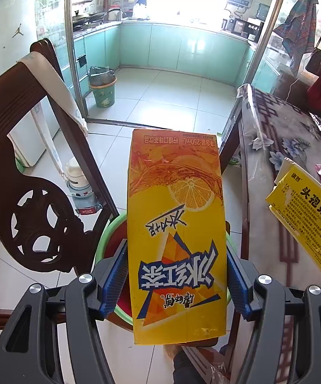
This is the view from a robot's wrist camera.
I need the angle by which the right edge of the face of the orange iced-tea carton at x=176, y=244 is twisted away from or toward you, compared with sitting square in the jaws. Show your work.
Normal (right, down, forward): x=0.09, y=-0.26, z=-0.96
Line between the fingertips: x=1.00, y=0.01, z=-0.07
Result: 9° away
